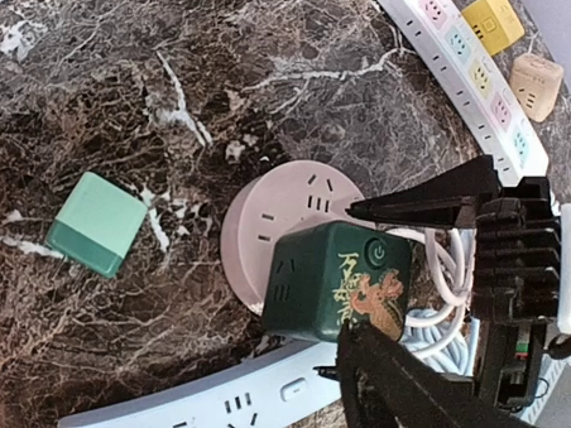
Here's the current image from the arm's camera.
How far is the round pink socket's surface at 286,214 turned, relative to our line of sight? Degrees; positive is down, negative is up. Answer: -15
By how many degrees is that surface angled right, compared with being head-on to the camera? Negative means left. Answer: 29
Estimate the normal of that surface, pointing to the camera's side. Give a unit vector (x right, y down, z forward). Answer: (0.47, -0.22, -0.85)
